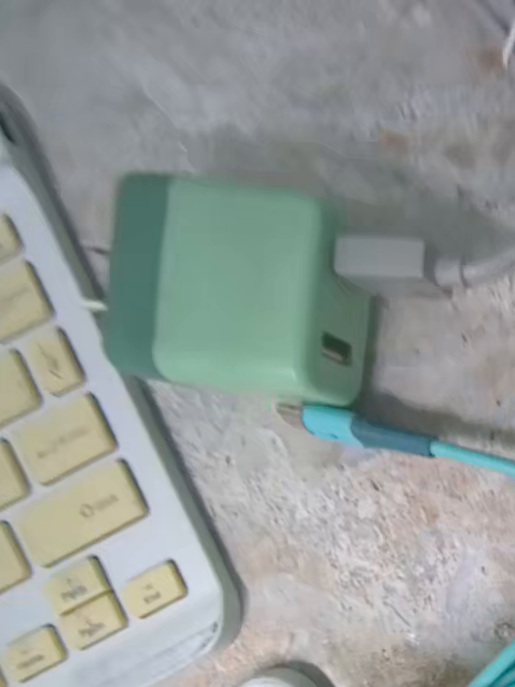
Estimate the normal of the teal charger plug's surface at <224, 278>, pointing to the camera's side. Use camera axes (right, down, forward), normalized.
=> [-0.54, -0.20, -0.82]
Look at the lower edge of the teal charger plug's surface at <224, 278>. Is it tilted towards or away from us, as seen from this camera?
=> towards us
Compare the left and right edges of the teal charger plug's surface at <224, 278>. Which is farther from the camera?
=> the left edge
